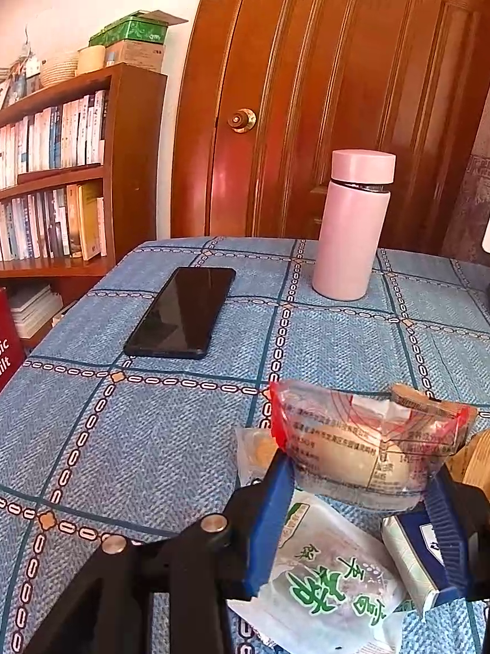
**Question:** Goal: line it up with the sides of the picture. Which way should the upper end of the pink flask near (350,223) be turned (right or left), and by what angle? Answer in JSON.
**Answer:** {"turn": "left", "degrees": 11}

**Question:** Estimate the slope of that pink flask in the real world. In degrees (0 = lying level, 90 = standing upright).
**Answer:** 89 degrees.

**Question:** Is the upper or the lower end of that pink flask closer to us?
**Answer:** The upper end.

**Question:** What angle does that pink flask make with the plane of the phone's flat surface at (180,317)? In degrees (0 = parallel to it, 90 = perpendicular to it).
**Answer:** 89 degrees.

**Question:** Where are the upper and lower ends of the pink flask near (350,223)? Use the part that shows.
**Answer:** (365,148) and (337,300)

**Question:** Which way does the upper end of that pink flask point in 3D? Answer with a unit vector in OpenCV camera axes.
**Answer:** (-0.02, -0.82, -0.57)

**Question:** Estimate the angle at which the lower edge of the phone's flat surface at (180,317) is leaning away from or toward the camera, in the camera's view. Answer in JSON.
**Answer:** {"direction": "toward", "degrees": 59}

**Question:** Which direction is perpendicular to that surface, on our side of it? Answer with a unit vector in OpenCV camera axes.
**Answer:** (-0.01, -0.83, -0.55)

